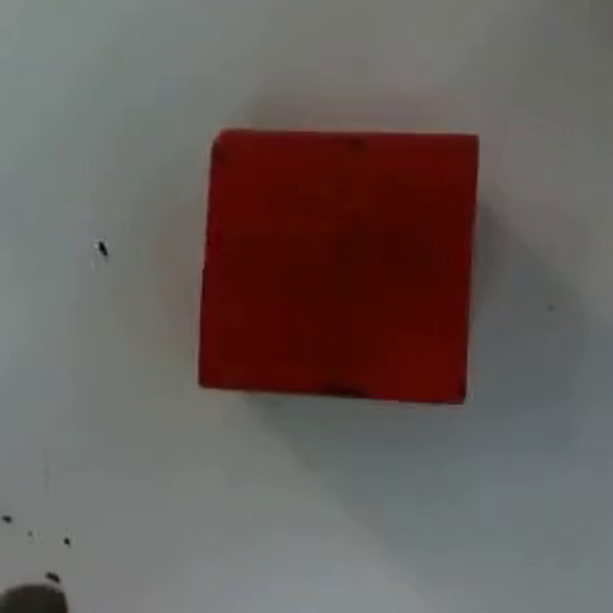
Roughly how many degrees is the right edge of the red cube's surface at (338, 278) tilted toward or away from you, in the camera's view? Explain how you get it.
Normal (right, down, forward): (-0.07, -0.07, -0.99)
Result: 3° toward me

